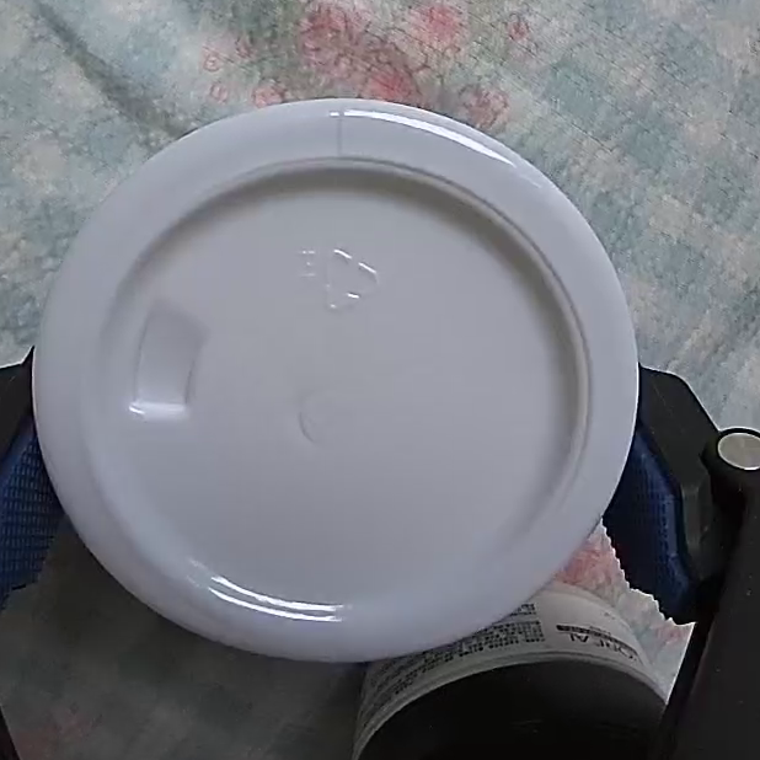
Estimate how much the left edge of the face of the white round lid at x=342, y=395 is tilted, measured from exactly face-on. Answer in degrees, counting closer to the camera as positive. 1
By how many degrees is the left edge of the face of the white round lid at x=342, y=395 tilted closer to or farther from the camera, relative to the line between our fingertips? 0 degrees
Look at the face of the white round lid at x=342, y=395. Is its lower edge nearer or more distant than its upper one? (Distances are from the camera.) more distant
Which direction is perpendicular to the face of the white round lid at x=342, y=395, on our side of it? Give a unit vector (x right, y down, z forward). [0.07, 0.19, -0.98]
